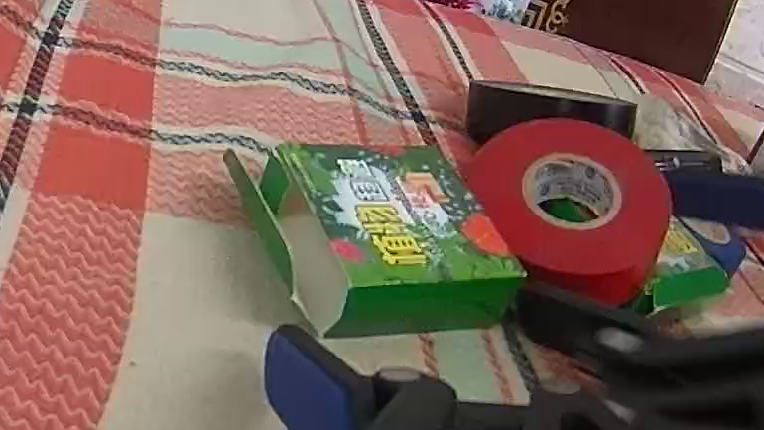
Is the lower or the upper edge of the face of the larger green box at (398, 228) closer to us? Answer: The lower edge.
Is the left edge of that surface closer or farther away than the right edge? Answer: Closer.
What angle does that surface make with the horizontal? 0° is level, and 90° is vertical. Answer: 3 degrees.
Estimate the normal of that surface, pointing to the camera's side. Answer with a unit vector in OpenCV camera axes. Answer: (0.35, -0.75, -0.57)
